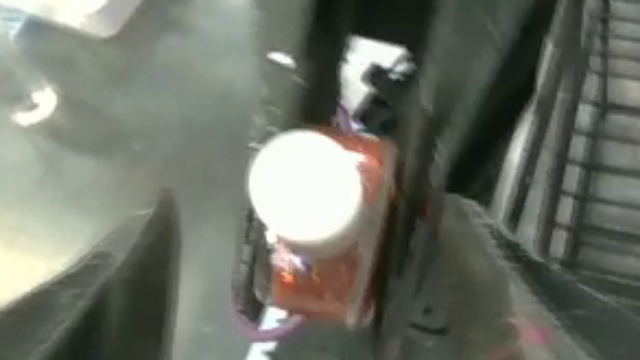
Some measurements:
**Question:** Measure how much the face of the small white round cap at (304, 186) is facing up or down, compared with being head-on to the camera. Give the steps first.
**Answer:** Normal (right, down, forward): [-0.25, -0.35, -0.90]
Result: Up by 21 deg.

